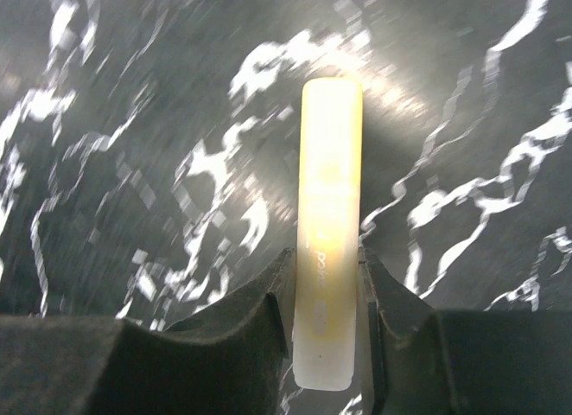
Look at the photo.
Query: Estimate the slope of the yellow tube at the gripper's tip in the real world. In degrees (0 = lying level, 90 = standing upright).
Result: 14 degrees.
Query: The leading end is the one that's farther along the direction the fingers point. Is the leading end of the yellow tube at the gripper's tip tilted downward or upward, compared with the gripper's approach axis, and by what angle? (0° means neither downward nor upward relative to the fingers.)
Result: 39 degrees up.
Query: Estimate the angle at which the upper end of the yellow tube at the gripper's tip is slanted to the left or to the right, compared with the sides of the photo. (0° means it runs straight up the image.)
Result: 2 degrees right.
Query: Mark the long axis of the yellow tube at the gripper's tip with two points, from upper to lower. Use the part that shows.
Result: <333, 77> and <325, 390>
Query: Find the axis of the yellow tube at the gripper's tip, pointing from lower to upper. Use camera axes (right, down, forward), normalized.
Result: [0.03, -1.00, 0.01]
